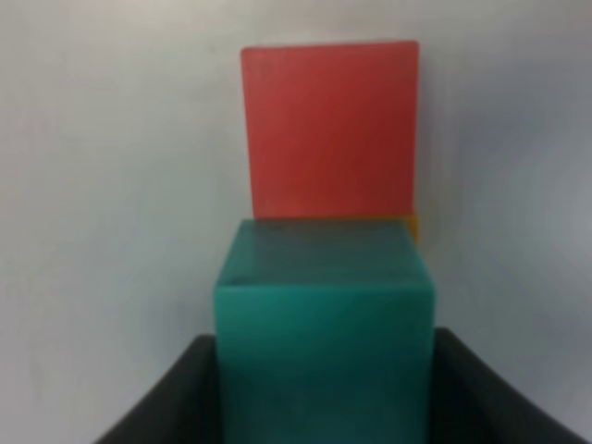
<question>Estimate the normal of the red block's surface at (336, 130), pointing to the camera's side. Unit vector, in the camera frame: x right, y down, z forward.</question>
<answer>[0.04, 0.25, -0.97]</answer>
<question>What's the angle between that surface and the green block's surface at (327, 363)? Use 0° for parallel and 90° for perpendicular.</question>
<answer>2°</answer>
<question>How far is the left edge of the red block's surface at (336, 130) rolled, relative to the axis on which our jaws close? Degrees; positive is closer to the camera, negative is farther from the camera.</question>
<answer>0</answer>
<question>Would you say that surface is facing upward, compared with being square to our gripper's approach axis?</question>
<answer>yes</answer>
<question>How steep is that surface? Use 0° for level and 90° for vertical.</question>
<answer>2°</answer>
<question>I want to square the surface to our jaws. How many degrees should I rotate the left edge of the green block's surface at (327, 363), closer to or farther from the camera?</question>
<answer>0°</answer>
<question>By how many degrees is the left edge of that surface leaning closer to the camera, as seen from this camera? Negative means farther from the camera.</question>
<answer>5</answer>
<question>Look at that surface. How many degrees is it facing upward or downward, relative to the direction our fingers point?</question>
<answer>6° up</answer>
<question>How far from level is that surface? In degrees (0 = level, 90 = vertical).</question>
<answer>1°</answer>
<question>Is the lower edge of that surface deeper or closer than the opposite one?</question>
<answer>deeper</answer>
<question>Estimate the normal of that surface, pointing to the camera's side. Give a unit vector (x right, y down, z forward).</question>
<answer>[0.02, 0.28, -0.96]</answer>
